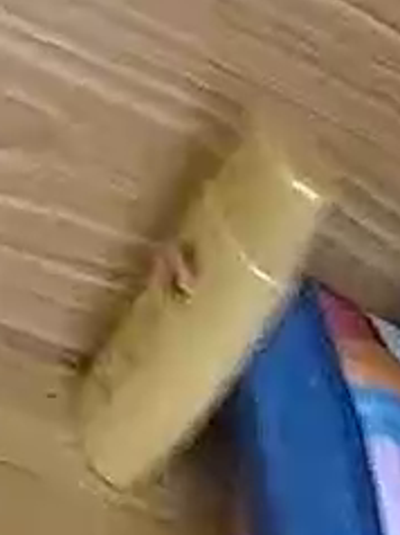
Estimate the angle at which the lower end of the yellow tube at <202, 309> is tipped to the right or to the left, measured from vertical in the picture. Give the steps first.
Ends: lower <95, 472>; upper <299, 140>
Result: 31° left
